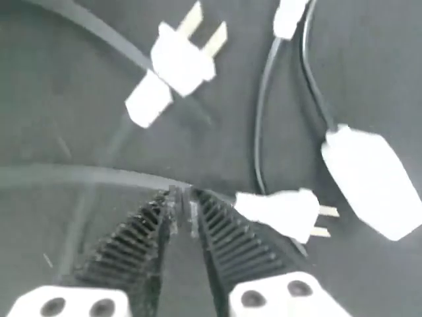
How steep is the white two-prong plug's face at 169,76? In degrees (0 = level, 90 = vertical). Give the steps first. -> Normal (right, down, forward): [0.14, 0.30, -0.94]
Up: [0.14, 0.32, -0.94]
Result: 2°
